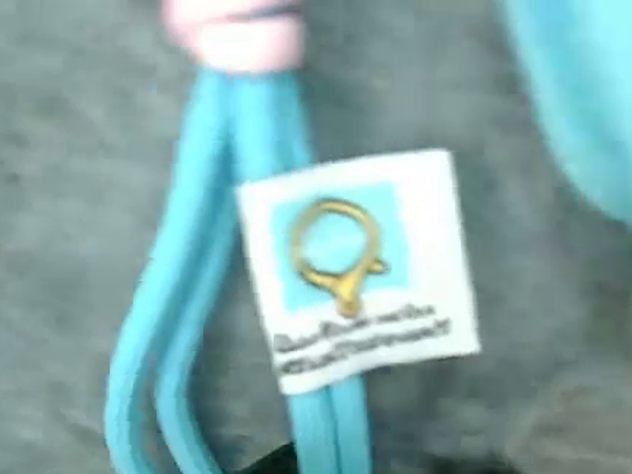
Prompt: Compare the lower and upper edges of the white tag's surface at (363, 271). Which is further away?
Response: lower

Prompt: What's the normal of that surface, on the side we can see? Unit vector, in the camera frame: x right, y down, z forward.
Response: (0.02, 0.23, -0.97)

